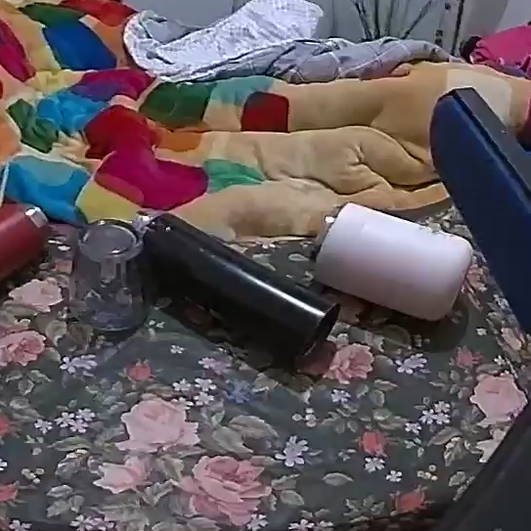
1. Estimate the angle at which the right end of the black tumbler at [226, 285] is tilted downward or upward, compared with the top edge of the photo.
32 deg down
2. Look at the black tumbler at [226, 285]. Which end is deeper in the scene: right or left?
left
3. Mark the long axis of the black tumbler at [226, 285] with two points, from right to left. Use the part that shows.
[323, 342] and [133, 221]
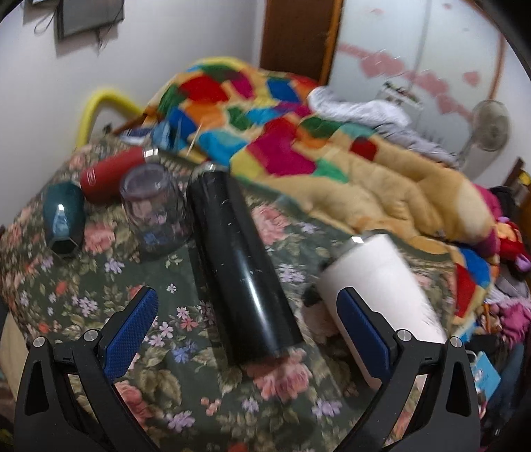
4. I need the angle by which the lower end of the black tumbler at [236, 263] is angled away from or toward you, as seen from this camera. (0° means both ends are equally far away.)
30 deg toward
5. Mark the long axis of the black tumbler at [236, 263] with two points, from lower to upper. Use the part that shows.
[270, 361] and [206, 163]
